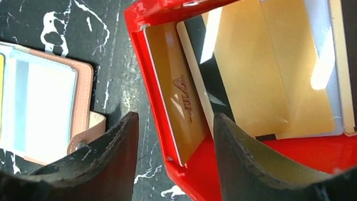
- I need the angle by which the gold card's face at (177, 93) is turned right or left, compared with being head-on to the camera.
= 54° right
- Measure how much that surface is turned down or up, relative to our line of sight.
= 6° up
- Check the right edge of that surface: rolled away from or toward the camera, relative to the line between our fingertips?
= Away
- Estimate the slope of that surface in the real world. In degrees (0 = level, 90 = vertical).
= 70°
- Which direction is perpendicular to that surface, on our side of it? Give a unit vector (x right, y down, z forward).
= (0.81, -0.05, -0.59)
